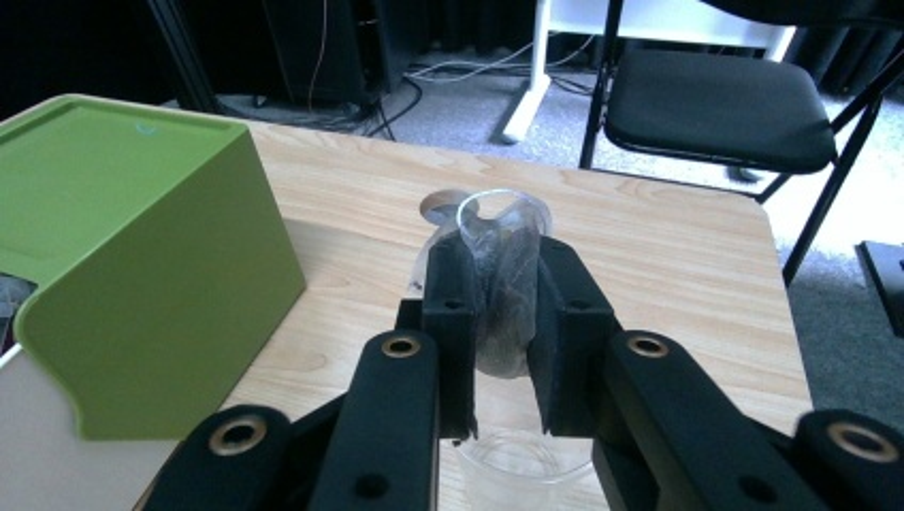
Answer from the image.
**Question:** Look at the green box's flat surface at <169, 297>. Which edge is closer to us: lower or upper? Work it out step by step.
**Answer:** Normal (right, down, forward): [0.95, 0.20, -0.24]
Result: The upper edge

